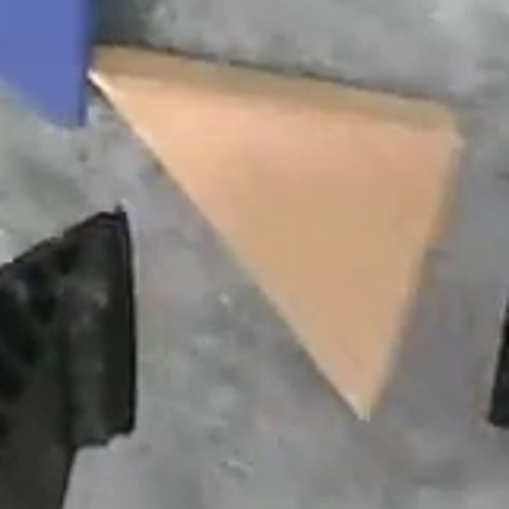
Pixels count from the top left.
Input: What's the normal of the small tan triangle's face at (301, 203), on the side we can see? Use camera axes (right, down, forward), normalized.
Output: (0.04, 0.52, -0.85)
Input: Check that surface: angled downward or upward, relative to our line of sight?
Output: downward
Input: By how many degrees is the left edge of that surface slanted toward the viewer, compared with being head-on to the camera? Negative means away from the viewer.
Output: 5
